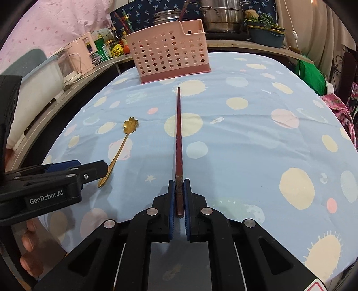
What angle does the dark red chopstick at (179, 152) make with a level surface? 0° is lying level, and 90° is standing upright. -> 1°
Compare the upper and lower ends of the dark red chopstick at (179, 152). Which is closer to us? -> the lower end
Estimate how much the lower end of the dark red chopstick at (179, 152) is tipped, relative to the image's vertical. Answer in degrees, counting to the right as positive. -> 0
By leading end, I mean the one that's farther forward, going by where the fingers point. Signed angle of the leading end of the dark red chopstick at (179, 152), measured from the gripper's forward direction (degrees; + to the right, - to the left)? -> -1
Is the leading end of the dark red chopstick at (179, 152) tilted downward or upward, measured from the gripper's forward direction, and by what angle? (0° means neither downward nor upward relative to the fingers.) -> 35° upward
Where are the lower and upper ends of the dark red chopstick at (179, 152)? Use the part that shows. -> (179, 217) and (178, 87)
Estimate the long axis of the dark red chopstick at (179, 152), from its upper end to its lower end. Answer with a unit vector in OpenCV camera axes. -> x=0.00, y=0.74, z=-0.68
